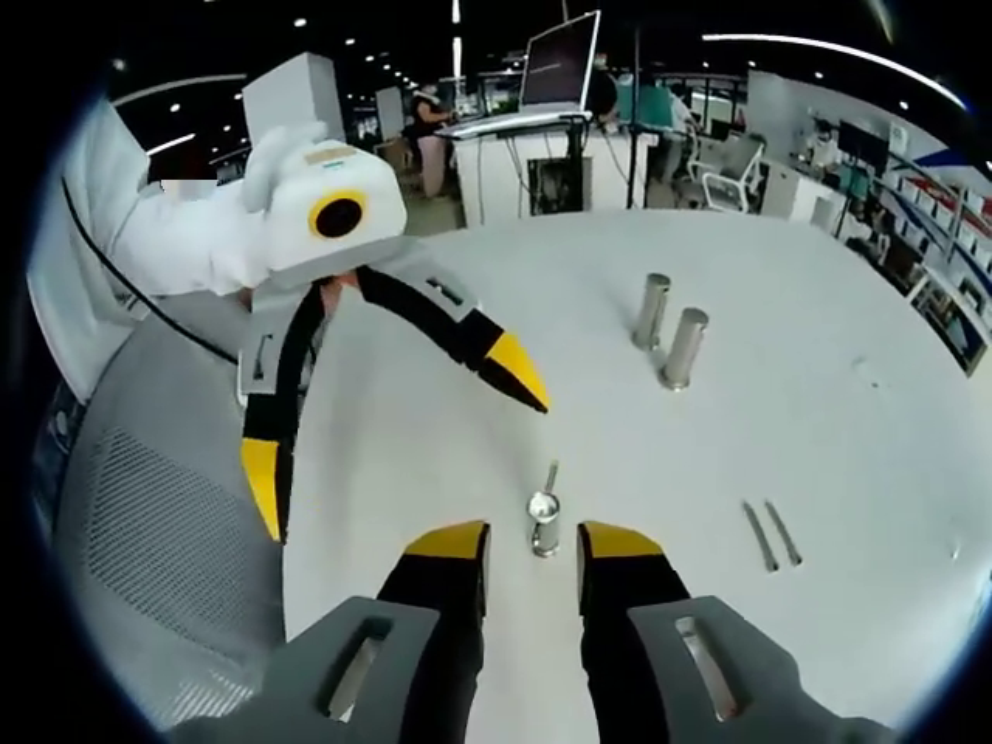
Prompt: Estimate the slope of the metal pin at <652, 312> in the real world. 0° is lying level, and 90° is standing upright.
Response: 89 deg

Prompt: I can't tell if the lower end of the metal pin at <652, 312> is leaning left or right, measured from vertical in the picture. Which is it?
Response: left

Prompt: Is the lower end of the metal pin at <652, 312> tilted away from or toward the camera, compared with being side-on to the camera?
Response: away

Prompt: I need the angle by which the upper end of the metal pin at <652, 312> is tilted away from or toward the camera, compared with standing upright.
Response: 0 deg

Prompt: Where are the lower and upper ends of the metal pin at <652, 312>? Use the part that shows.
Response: <642, 350> and <660, 274>

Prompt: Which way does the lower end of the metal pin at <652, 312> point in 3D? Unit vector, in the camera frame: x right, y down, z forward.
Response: x=0.11, y=0.70, z=0.71

